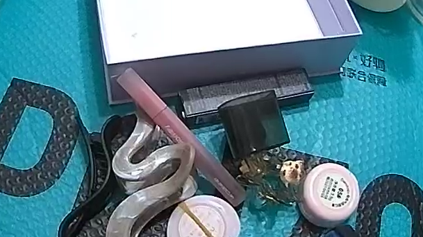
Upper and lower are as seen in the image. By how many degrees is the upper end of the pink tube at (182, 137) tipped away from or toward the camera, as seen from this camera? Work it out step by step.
Ends: upper (121, 73); lower (243, 200)
Axis, lower to upper (right, down, forward): [-0.68, -0.72, -0.11]
Result: Toward by 6 deg.
